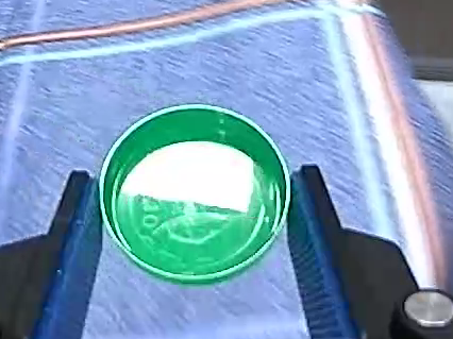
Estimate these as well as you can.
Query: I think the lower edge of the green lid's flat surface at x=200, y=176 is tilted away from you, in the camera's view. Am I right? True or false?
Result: false
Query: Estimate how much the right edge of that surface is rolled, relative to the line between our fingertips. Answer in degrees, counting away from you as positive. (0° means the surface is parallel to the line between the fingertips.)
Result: -7
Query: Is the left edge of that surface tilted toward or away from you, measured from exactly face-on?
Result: away
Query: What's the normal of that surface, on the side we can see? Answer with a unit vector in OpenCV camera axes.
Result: x=-0.09, y=-0.59, z=-0.80
